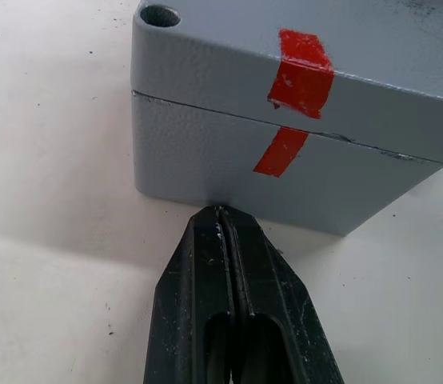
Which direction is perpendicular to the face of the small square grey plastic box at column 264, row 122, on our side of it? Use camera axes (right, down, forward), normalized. (-0.05, 0.78, -0.62)
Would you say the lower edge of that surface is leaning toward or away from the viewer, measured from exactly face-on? Away
